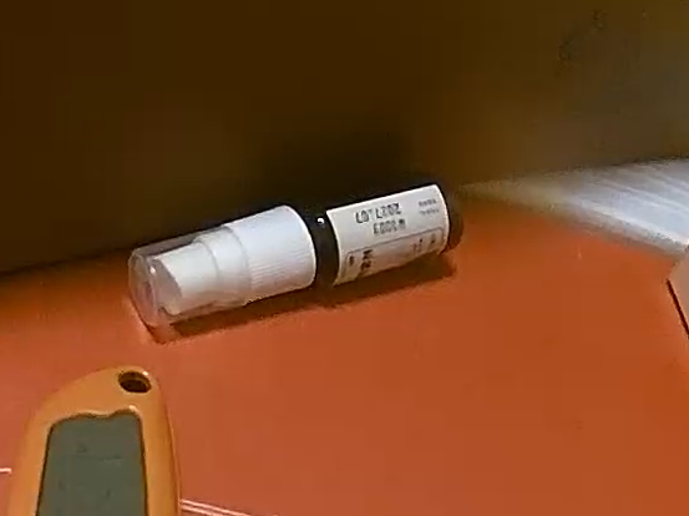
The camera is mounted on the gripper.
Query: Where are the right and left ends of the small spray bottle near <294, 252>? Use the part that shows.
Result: <457, 216> and <130, 293>
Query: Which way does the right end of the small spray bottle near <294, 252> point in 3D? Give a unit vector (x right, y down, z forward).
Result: x=0.88, y=-0.22, z=0.42
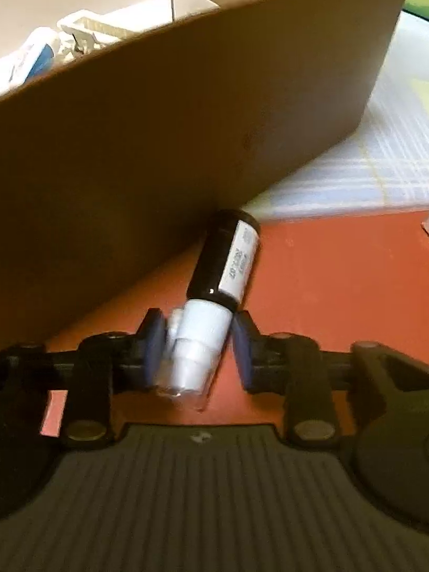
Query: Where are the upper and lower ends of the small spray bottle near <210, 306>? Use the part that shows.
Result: <242, 211> and <176, 401>
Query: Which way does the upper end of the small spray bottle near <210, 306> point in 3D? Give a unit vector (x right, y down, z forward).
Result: x=0.29, y=-0.85, z=0.44
